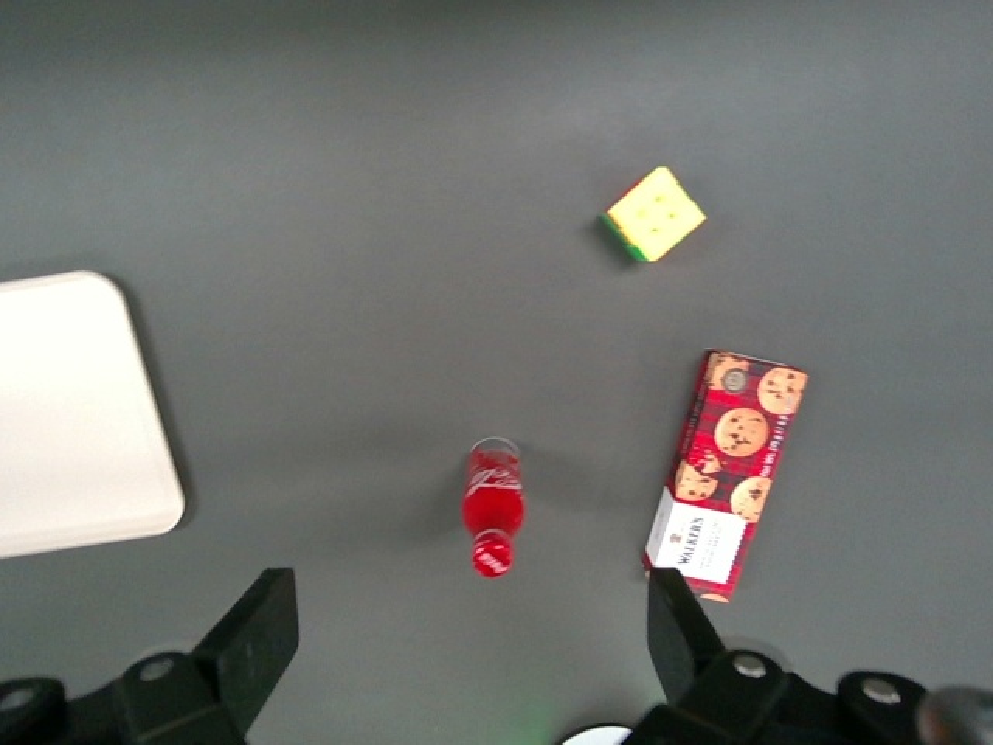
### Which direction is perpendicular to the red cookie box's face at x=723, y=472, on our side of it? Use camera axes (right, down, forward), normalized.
(-0.04, 0.20, -0.98)

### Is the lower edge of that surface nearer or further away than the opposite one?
Further away.

